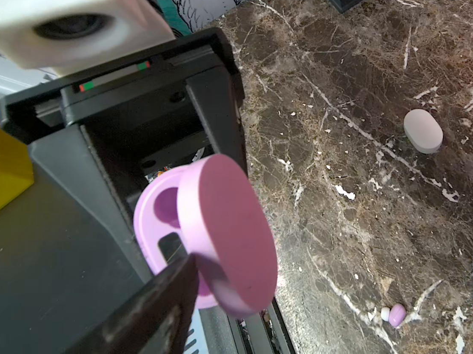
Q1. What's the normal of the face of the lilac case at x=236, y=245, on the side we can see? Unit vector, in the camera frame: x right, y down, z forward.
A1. [0.75, -0.38, -0.54]

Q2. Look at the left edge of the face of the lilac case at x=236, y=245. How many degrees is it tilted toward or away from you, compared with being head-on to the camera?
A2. Toward me by 51°.

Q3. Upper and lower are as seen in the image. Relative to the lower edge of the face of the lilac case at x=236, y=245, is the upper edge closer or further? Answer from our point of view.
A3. Further.

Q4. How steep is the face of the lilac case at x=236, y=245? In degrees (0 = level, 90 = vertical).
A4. 79°.

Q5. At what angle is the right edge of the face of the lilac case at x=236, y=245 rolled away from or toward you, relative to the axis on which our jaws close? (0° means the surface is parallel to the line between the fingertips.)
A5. Away from me by 60°.

